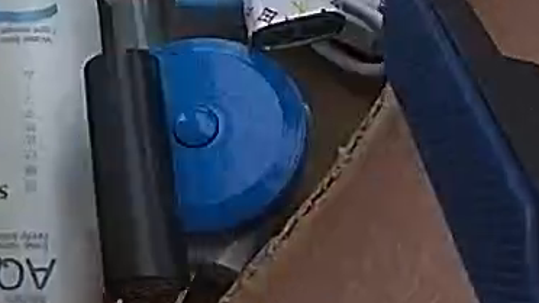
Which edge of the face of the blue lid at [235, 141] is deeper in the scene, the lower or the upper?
the upper edge
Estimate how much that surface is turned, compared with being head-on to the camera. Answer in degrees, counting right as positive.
-10
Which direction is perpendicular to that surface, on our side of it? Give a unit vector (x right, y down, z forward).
x=-0.13, y=-0.36, z=-0.92
